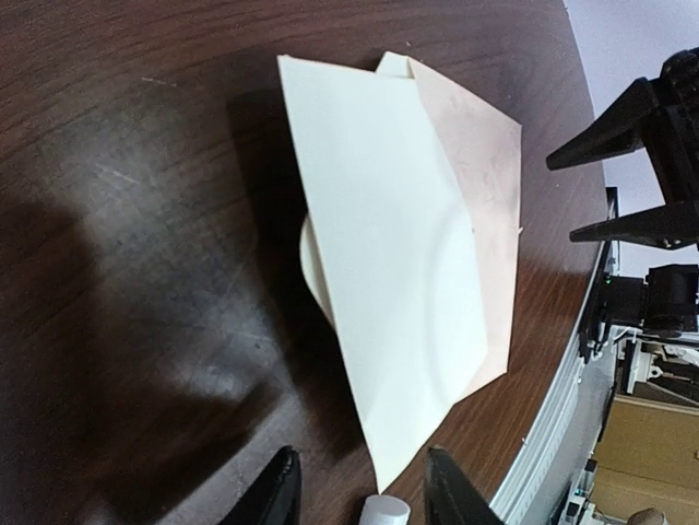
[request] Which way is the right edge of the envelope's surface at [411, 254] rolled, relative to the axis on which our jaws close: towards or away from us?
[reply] Away.
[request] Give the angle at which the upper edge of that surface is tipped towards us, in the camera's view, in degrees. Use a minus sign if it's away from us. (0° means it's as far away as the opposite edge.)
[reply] -1
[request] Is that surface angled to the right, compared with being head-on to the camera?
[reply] Yep.
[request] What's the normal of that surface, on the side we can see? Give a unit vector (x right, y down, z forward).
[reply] x=0.77, y=0.00, z=-0.64
